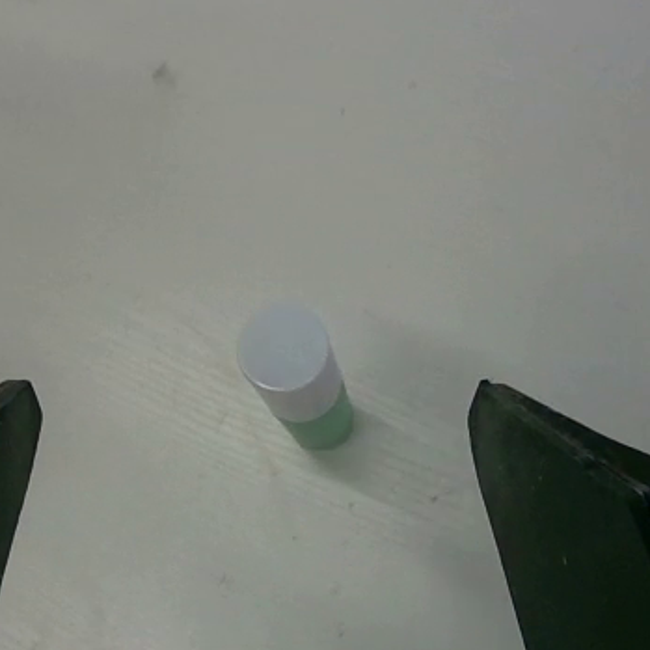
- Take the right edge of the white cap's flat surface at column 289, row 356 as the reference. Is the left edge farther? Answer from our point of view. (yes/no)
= yes
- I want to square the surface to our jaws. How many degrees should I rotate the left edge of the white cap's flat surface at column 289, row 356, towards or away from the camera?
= turn it towards the camera by 13 deg
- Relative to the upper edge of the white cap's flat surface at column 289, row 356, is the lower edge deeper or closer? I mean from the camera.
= closer
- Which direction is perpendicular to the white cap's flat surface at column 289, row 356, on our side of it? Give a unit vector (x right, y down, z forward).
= (-0.15, -0.33, -0.93)
